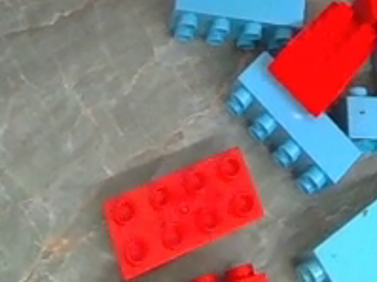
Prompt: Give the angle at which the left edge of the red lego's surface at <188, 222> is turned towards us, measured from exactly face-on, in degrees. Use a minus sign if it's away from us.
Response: 9

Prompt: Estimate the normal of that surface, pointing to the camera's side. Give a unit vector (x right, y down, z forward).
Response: [0.16, -0.19, -0.97]

